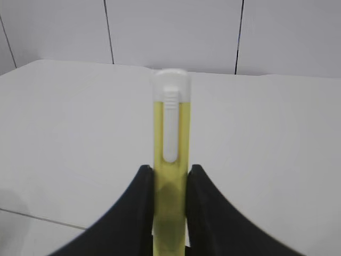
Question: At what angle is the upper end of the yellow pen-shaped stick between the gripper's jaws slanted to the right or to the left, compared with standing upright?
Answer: 4° to the right.

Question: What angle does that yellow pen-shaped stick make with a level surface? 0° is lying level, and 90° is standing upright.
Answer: 68°.

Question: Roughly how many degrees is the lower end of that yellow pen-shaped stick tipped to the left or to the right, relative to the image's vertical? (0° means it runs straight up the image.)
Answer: 2° to the left.

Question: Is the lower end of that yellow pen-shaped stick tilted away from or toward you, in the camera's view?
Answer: Away from me.

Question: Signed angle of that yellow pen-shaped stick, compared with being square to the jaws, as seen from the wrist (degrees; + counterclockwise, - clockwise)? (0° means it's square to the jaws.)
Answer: -2

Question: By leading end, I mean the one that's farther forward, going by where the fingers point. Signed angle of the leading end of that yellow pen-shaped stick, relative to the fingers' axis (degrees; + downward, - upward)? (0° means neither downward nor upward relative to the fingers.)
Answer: -72

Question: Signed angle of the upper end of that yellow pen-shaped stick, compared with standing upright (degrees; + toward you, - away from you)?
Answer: -22

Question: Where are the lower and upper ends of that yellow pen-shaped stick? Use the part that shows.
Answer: (x=167, y=255) and (x=173, y=69)

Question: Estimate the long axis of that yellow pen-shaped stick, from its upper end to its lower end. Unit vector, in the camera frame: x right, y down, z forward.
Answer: x=-0.03, y=0.99, z=0.15

